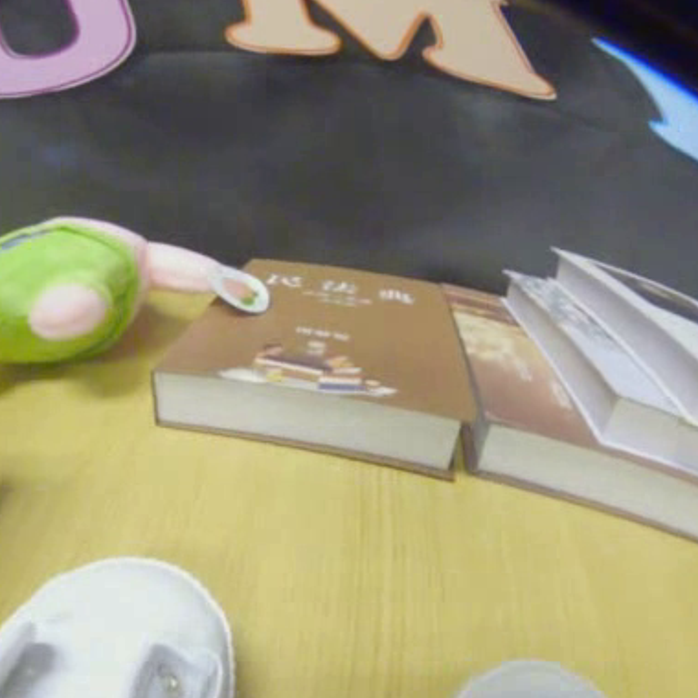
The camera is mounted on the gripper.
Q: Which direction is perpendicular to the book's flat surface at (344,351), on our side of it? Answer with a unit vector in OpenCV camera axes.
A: [0.12, -0.91, -0.40]
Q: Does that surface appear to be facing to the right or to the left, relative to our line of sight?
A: right
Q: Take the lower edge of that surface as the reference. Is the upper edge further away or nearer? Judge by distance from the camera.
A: further away
